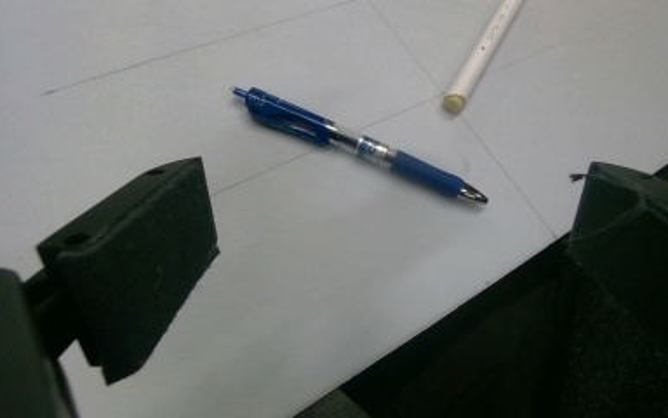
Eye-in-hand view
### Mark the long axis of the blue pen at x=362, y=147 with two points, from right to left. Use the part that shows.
x=487, y=199 and x=230, y=94

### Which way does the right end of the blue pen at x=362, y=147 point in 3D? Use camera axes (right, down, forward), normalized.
[0.91, 0.39, -0.13]

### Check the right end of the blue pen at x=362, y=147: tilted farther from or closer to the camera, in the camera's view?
closer to the camera

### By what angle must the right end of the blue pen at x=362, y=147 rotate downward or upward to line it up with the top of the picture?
turn it 22° upward

